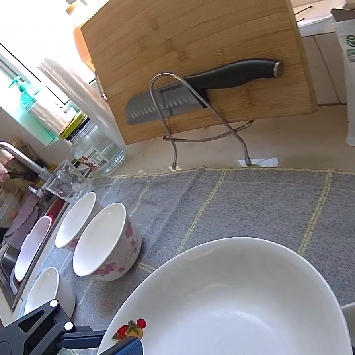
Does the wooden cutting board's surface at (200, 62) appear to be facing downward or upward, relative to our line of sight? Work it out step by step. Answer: Normal (right, down, forward): x=-0.67, y=0.44, z=-0.60
Result: Downward
